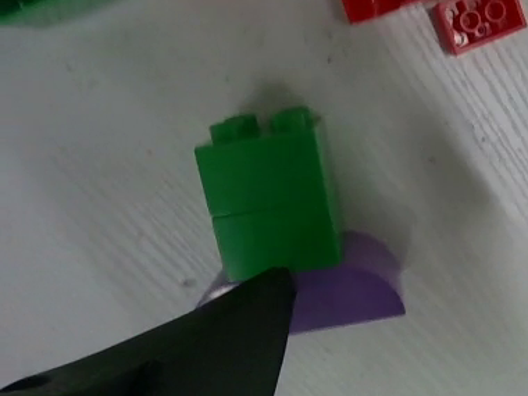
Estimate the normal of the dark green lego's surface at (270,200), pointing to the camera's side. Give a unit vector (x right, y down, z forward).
[-0.18, 0.23, -0.96]
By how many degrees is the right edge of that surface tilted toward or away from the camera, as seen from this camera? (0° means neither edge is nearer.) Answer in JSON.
{"direction": "toward", "degrees": 10}
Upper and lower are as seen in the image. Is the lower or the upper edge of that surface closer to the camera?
Upper
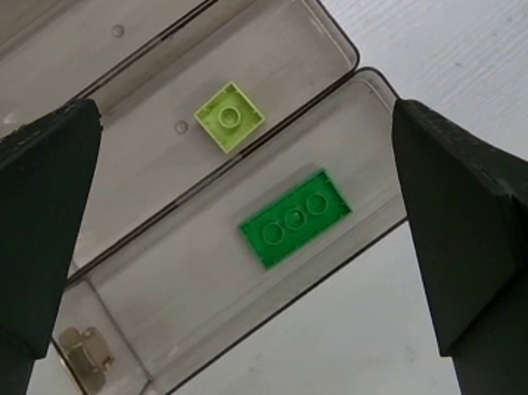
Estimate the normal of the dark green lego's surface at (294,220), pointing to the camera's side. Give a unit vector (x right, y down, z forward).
[-0.05, 0.04, -1.00]
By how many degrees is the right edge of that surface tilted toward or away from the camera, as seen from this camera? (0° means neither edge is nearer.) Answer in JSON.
{"direction": "none", "degrees": 0}
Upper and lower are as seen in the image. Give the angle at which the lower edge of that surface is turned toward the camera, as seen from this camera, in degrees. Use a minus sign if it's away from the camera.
-4
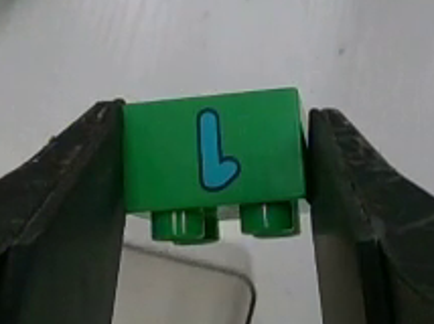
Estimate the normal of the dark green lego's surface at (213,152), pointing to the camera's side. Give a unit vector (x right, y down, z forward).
[-0.18, -0.13, -0.98]
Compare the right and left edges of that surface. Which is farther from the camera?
Left
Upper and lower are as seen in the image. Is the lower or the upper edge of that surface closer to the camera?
Lower
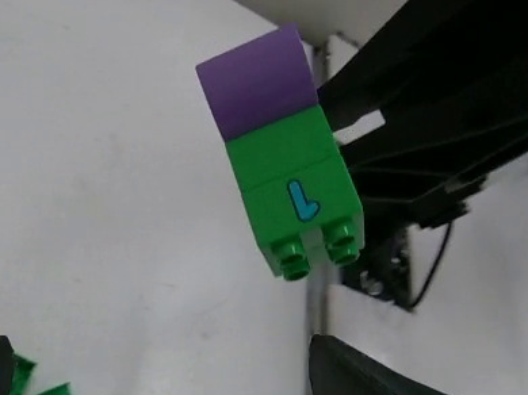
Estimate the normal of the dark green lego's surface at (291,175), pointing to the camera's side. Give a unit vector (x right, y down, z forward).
[-0.13, -0.43, -0.89]
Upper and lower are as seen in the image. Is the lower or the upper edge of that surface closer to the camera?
Lower
